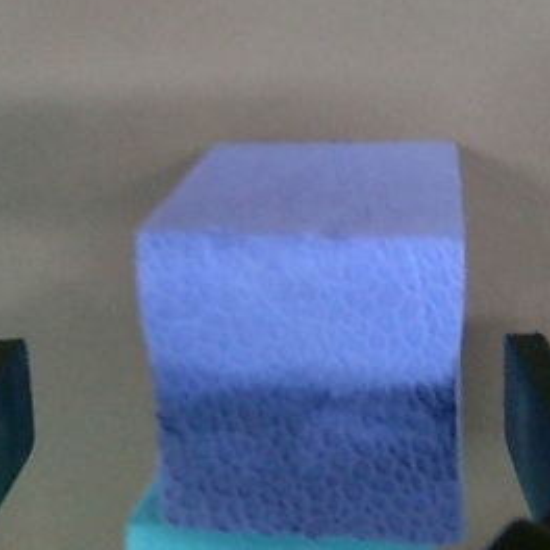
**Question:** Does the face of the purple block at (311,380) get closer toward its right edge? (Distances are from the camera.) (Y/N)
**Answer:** Y

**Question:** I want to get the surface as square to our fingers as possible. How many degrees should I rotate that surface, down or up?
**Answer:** turn it up by 3°

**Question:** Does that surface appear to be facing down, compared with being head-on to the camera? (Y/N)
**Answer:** Y

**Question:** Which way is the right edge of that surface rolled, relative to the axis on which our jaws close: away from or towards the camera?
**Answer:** towards

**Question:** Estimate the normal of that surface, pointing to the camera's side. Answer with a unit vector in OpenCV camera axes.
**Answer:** x=-0.19, y=0.42, z=-0.89

